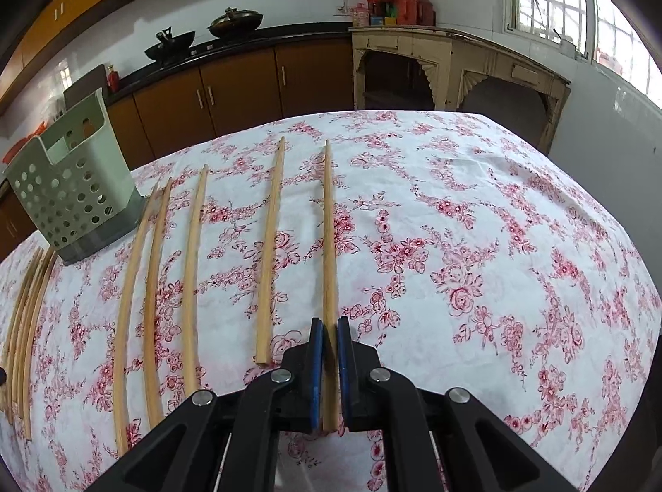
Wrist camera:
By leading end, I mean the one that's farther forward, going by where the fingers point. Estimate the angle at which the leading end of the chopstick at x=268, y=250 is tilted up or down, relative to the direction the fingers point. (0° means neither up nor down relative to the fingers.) 35 degrees up
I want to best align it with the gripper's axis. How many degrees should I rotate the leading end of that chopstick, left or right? Turn it 6 degrees right
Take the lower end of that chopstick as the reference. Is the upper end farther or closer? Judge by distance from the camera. Farther
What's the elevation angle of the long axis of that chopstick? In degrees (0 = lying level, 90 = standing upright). 1 degree
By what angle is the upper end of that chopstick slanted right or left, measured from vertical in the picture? 5 degrees right
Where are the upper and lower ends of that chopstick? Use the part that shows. x=283, y=136 and x=262, y=364
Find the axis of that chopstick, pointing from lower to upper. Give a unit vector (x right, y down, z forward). (-0.09, -0.72, 0.68)
